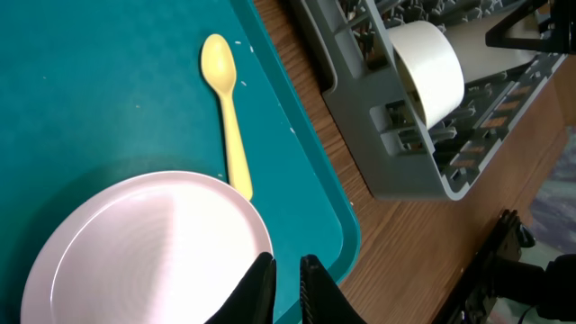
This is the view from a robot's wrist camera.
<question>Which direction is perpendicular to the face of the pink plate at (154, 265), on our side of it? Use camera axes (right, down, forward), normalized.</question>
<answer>x=0.51, y=-0.01, z=-0.86</answer>
